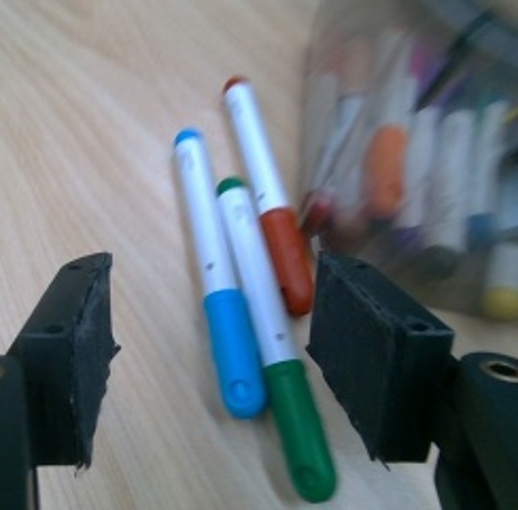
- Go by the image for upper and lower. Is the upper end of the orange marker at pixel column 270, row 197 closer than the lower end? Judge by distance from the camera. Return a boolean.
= false
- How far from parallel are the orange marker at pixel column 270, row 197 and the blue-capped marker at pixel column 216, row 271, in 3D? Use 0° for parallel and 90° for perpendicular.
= 0°
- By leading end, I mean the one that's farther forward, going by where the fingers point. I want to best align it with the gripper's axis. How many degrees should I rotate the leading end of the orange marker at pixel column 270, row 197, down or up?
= turn it down by 42°
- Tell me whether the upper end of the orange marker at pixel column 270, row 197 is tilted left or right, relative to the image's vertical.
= left
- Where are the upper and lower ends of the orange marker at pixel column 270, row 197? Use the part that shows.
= column 233, row 78 and column 307, row 313
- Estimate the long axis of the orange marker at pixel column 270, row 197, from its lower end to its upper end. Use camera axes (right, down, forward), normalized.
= (-0.24, -0.86, 0.45)
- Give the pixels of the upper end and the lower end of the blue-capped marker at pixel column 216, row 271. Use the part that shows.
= column 184, row 130 and column 248, row 418
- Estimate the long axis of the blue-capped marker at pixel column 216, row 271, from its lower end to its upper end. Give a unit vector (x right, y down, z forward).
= (-0.24, -0.86, 0.45)
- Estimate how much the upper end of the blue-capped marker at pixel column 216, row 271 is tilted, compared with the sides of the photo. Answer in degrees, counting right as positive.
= -13
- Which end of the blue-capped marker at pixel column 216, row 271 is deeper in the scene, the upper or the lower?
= the upper end
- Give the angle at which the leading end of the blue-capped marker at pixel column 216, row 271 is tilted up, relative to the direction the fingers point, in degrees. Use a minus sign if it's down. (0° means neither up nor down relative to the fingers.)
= 43
